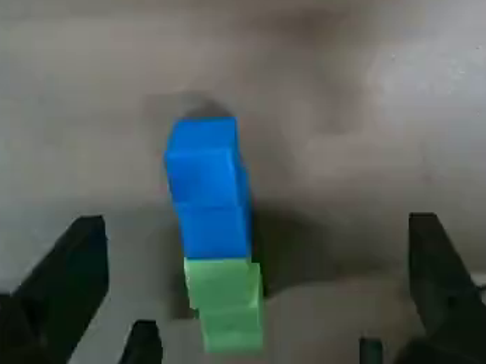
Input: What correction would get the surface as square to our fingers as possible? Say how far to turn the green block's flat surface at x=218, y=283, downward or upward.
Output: turn it 17 degrees up
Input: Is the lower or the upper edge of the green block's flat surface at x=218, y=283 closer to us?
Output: upper
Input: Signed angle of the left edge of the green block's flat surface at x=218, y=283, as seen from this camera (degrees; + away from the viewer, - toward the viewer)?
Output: 4
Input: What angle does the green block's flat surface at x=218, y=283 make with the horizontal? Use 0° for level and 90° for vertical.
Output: 5 degrees
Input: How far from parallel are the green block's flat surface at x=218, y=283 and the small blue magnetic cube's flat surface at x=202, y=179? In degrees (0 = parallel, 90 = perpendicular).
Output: 6 degrees
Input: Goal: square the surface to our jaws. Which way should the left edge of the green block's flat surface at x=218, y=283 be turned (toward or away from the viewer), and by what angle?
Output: turn it 3 degrees away from the viewer
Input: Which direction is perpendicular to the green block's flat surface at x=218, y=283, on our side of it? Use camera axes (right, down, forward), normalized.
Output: [-0.02, 0.63, -0.78]
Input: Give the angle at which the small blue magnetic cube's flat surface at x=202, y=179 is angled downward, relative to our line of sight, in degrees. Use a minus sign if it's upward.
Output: 33
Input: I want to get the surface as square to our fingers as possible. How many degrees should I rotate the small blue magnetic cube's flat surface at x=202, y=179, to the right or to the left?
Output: turn it 2 degrees left
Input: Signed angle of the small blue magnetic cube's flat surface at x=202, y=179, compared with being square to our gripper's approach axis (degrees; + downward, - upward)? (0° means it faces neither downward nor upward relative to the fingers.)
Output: 11
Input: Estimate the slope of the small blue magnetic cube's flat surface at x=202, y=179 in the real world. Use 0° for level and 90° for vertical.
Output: 1 degree
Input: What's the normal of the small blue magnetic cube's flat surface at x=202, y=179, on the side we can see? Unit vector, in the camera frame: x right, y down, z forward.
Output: [-0.05, 0.54, -0.84]
